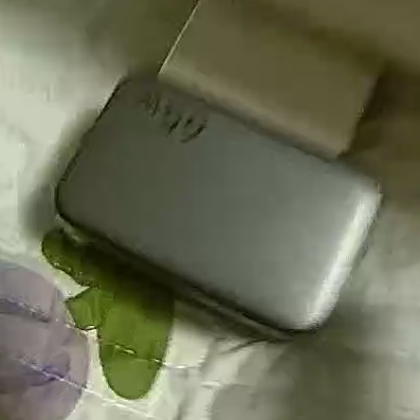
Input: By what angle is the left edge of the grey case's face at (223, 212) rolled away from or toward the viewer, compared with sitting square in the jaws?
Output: 0 deg.
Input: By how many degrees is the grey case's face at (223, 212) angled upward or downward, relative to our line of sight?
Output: 12 deg up.
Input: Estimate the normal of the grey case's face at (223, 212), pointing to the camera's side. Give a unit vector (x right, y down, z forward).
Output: (-0.06, -0.21, -0.98)
